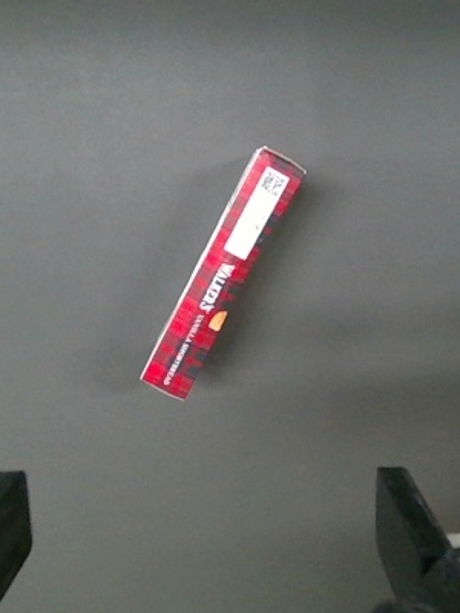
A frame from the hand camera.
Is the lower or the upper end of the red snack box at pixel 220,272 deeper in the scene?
Lower
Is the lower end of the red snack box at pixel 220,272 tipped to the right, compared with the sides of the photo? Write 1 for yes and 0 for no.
0
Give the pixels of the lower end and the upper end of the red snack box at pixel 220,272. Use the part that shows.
160,390 and 281,154
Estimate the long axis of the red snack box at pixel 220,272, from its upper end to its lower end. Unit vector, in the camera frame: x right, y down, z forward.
(-0.45, 0.86, 0.25)
